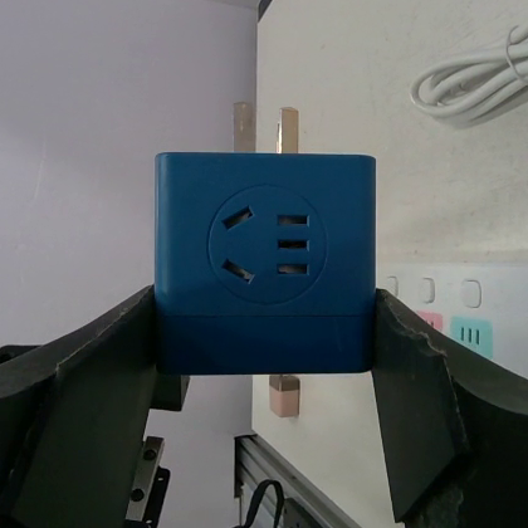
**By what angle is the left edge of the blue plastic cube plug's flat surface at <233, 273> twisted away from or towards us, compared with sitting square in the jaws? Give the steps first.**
Normal (right, down, forward): (0.05, 0.06, -1.00)
Line between the fingertips: (1.00, 0.01, -0.05)
Result: towards us by 6°

